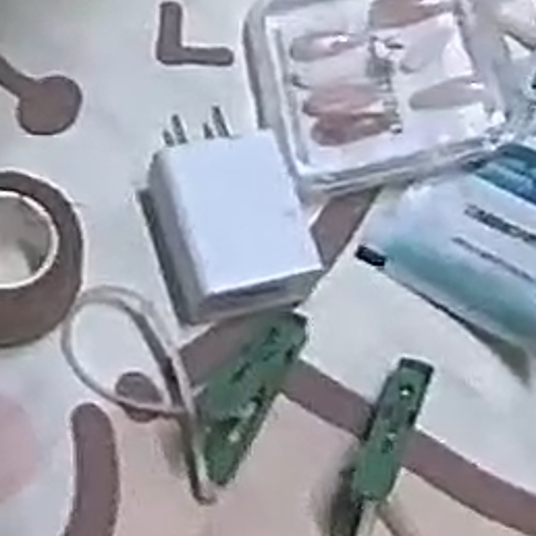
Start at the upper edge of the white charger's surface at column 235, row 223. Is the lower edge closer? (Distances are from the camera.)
yes
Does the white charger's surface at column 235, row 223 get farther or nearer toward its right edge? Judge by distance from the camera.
farther
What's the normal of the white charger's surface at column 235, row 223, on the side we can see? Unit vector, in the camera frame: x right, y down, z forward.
(0.18, -0.40, -0.90)
